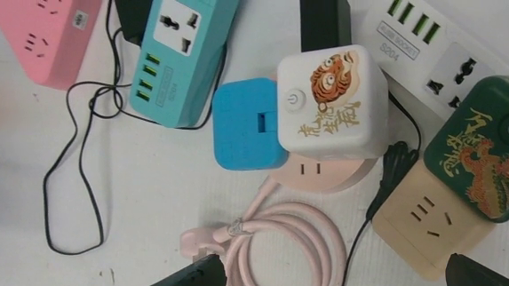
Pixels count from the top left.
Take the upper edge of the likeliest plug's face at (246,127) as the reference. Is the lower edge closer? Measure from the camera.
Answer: Yes.
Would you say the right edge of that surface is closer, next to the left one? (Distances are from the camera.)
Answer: Yes.
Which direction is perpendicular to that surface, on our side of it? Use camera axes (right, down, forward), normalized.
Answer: [-0.49, -0.11, -0.87]
